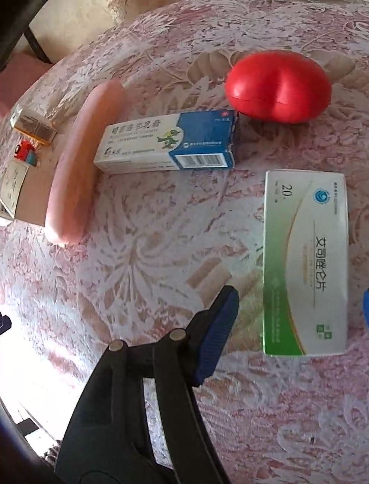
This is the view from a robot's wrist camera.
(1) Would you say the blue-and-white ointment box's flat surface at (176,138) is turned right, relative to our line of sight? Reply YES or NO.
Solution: NO
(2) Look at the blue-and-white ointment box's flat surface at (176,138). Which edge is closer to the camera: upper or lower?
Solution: lower
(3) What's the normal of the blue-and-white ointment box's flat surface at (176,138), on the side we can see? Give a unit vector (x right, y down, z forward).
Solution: x=-0.39, y=-0.08, z=-0.92
